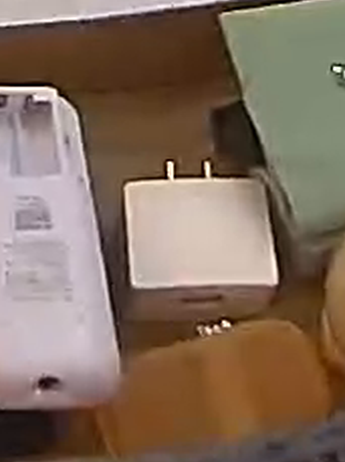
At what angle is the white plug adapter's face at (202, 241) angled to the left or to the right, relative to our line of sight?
8° to the right.
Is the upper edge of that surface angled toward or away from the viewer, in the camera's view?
Away from the viewer.
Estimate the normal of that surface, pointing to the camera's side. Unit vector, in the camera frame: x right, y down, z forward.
[0.10, -0.63, -0.77]
